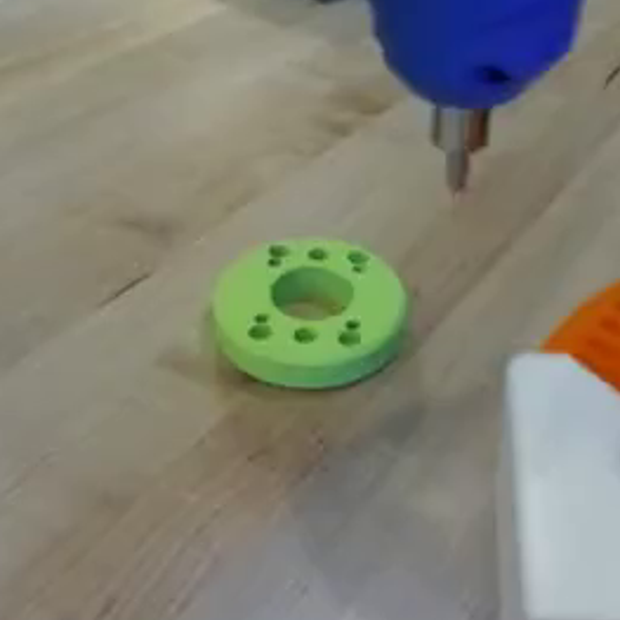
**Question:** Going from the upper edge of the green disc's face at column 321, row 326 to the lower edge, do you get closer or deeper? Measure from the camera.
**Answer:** Closer.

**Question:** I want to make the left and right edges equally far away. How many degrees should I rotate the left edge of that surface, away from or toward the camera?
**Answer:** 0°.

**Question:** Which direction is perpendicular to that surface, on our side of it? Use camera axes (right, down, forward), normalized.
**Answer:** (0.00, -0.74, -0.67)

